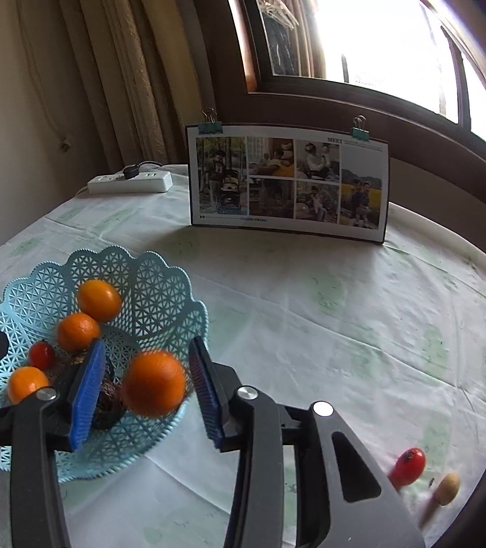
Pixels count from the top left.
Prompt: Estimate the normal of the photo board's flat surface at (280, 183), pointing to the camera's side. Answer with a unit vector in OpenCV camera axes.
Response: (-0.08, 0.38, -0.92)

